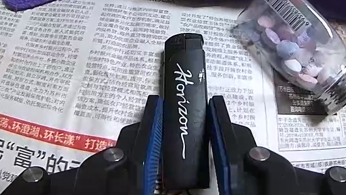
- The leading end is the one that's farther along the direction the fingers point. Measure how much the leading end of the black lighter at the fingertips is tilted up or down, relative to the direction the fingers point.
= 45 deg up
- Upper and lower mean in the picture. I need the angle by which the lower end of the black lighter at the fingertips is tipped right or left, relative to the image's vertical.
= 1 deg right
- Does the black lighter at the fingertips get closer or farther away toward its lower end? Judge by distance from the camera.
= Closer
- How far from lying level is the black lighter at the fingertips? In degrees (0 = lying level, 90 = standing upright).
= 5 deg
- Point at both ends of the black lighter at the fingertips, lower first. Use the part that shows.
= <187, 190> and <184, 33>
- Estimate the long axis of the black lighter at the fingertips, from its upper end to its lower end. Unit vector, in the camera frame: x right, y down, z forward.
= [0.00, 0.96, -0.29]
